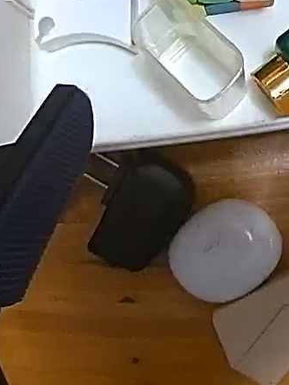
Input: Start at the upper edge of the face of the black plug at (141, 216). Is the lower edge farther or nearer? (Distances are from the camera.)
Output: farther
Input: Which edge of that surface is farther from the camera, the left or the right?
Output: left
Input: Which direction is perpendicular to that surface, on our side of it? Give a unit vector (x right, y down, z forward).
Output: x=-0.18, y=0.10, z=-0.98
